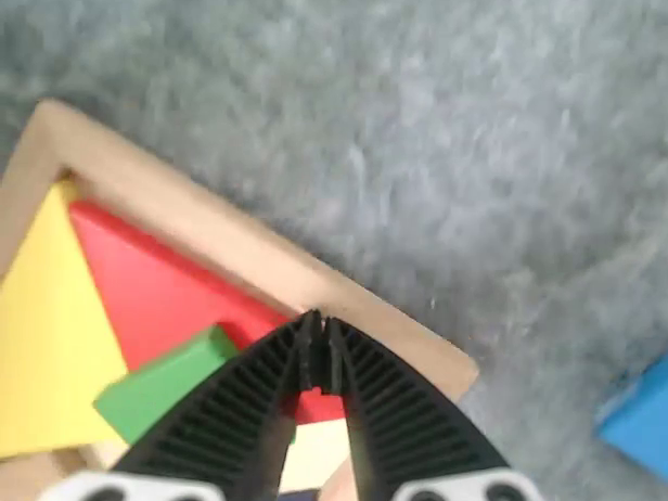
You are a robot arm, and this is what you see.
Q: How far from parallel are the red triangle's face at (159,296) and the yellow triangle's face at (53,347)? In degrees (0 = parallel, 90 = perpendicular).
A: 2°.
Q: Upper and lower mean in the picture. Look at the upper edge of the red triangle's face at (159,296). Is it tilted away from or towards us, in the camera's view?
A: Towards us.
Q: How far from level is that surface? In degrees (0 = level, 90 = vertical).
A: 1°.
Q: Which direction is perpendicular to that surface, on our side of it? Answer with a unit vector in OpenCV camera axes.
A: (-0.03, 0.35, -0.93)
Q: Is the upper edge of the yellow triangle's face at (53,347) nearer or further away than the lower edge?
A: Nearer.
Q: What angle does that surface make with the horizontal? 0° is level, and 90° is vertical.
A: 1°.
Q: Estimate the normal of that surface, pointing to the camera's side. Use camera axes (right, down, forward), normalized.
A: (-0.03, 0.32, -0.95)
